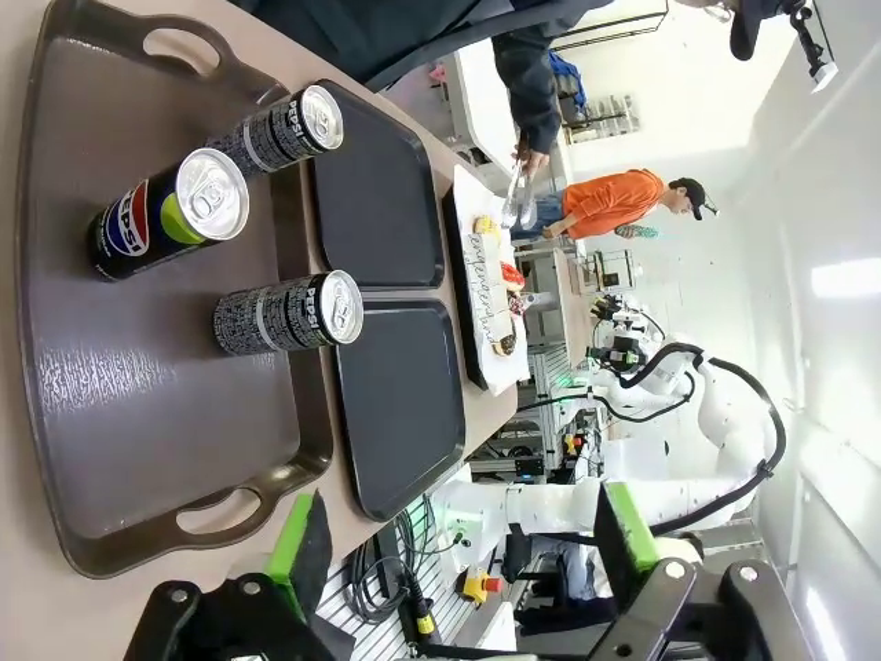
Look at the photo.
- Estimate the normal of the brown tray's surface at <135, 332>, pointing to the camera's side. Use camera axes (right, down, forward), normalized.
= [0.91, -0.13, -0.40]
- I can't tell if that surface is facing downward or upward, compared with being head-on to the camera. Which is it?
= Up
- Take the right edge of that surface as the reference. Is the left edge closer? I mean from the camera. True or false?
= True
